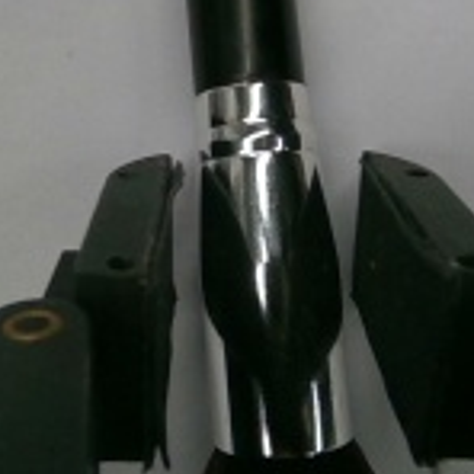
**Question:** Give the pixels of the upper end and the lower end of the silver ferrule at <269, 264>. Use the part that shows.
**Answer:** <253, 84> and <285, 457>

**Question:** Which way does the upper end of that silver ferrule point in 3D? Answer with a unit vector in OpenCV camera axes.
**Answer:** x=-0.08, y=-1.00, z=-0.01

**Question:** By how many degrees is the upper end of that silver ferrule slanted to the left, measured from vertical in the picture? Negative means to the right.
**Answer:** 5

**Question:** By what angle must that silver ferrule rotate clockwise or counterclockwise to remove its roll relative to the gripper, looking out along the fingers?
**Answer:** Turn it CW by 5 degrees

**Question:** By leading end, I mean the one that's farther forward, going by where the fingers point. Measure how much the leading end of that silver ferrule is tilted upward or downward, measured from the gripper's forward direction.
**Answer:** Up by 68 degrees

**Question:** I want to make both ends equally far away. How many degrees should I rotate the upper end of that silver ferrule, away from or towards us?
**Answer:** Turn it away from us by 3 degrees

